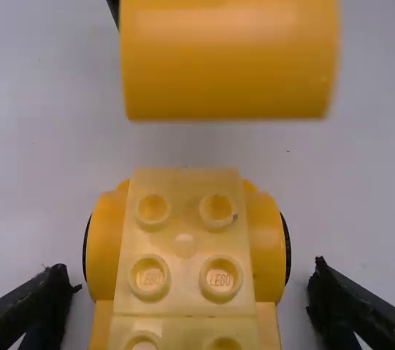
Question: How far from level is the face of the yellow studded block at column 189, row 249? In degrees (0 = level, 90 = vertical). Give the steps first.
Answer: Normal (right, down, forward): [0.02, -0.53, -0.85]
Up: [0.03, -0.55, -0.83]
Result: 2 degrees

